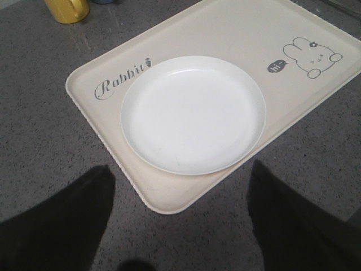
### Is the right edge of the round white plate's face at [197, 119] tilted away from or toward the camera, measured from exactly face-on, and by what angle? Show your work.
Normal (right, down, forward): x=-0.09, y=-0.49, z=-0.87
Result: Toward by 2°.

